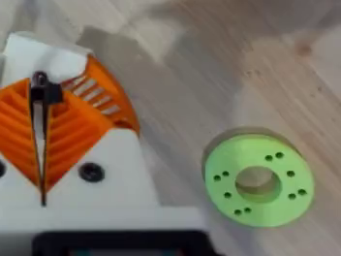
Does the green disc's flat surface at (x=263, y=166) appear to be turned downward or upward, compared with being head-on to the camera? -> down
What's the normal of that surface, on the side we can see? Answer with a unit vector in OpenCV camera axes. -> x=-0.03, y=0.30, z=-0.95
